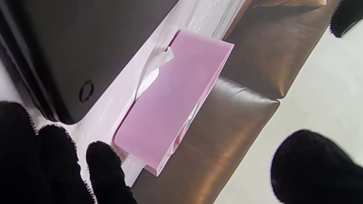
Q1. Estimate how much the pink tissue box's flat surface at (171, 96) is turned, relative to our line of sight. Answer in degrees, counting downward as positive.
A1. -24

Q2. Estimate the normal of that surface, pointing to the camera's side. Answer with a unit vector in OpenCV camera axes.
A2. x=0.02, y=-0.39, z=-0.92

